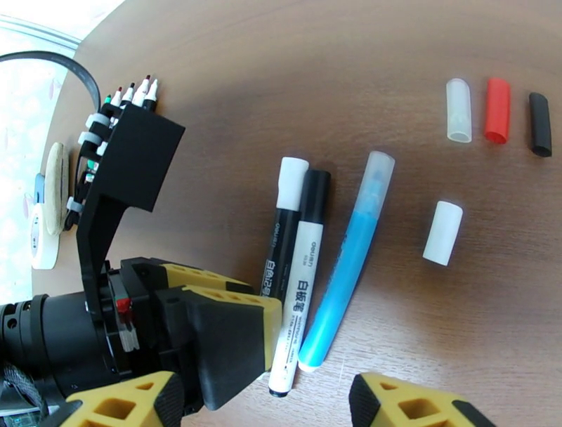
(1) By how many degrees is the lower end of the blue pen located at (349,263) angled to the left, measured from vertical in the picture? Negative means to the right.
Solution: 20
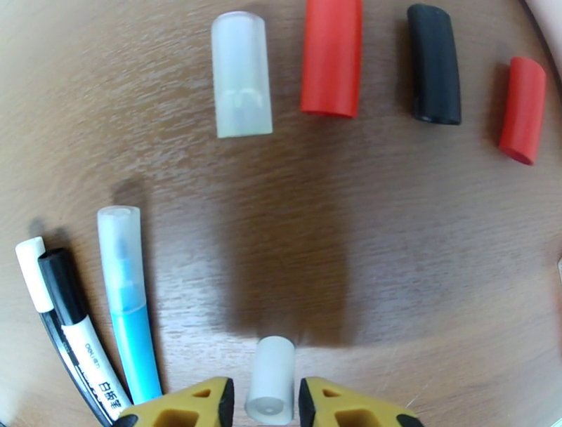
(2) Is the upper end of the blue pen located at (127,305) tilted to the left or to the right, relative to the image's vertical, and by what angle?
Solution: 9° to the left
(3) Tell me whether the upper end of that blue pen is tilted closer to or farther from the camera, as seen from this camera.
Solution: Closer to the camera
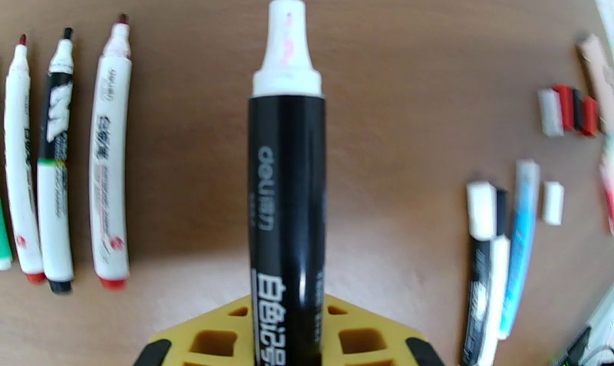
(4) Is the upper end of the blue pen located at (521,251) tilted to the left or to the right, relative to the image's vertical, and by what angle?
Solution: 8° to the right
